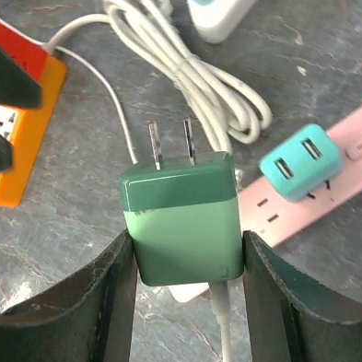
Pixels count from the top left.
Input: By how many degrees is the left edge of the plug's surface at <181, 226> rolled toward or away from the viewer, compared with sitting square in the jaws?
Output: 5° away
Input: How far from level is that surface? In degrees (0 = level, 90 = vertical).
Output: 29°
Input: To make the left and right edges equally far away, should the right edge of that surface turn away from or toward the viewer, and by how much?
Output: turn it 8° away from the viewer
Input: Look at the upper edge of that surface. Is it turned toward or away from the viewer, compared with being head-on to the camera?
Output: toward
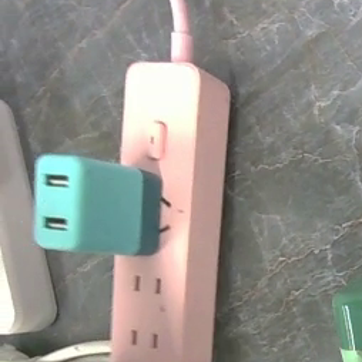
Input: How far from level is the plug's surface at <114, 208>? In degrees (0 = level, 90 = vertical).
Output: 80°
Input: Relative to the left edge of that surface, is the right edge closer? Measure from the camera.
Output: no
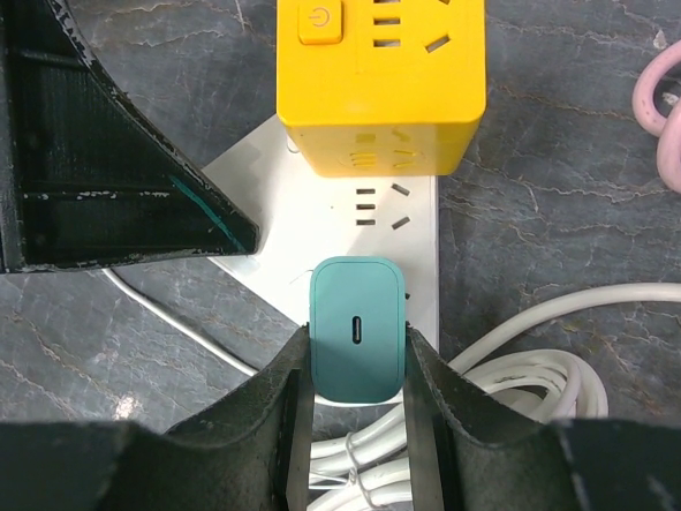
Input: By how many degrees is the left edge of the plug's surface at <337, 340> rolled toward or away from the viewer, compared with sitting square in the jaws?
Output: 2° away
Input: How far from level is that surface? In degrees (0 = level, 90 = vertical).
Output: 16°
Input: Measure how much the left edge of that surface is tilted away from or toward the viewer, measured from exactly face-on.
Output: 6° away
